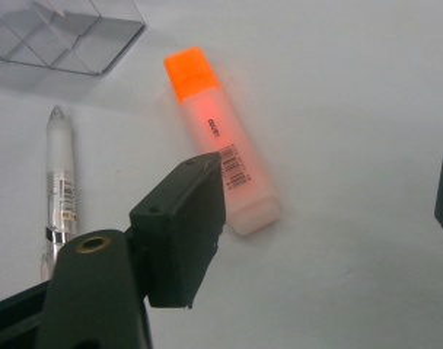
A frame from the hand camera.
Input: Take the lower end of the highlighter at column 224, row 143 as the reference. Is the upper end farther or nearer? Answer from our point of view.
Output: Farther
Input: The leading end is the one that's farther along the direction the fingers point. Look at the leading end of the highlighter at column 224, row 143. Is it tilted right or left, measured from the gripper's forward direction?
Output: Left
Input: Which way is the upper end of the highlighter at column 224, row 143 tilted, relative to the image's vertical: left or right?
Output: Left
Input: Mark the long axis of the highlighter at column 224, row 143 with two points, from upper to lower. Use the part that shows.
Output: column 177, row 53 and column 266, row 224
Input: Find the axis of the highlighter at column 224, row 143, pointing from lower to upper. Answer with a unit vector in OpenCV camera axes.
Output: [-0.34, -0.74, 0.58]
